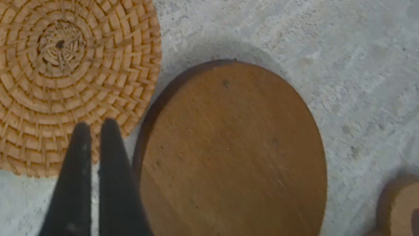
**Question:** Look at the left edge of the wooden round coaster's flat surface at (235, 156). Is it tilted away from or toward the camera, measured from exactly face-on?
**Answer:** toward the camera

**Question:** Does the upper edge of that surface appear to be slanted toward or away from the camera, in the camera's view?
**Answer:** toward the camera

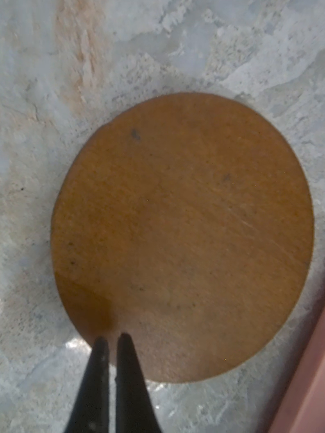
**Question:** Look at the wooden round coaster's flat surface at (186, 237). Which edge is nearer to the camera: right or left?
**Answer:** the left edge

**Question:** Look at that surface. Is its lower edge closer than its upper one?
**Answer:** no

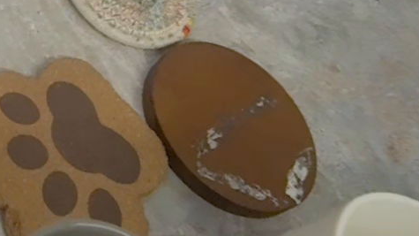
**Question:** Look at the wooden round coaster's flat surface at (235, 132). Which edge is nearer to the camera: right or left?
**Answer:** the left edge

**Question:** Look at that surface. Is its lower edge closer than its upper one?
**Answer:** yes

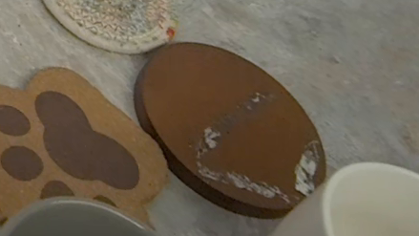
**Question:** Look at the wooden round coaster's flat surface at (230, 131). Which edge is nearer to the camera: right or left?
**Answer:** the left edge

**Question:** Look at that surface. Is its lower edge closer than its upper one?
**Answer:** yes

